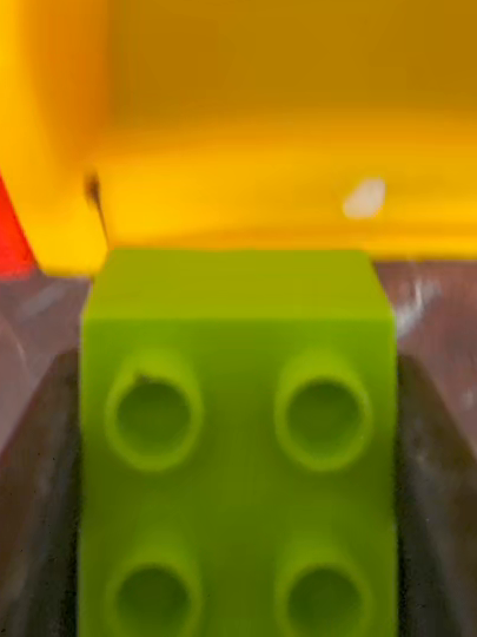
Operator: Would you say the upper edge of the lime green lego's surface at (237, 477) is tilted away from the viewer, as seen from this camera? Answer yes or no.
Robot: No
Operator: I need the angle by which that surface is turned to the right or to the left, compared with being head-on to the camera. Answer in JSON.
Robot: {"direction": "right", "degrees": 1}
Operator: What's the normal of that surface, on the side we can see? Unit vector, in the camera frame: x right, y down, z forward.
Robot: x=0.01, y=0.30, z=-0.95
